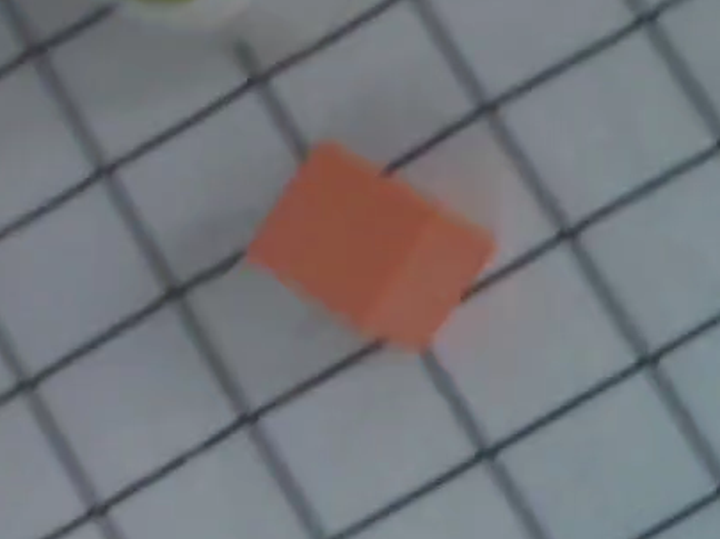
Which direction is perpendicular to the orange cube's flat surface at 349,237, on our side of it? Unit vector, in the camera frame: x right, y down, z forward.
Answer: x=-0.36, y=-0.28, z=-0.89
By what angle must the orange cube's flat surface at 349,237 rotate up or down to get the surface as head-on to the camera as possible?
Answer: turn it down by 19 deg
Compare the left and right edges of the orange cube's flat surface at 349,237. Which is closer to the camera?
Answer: right
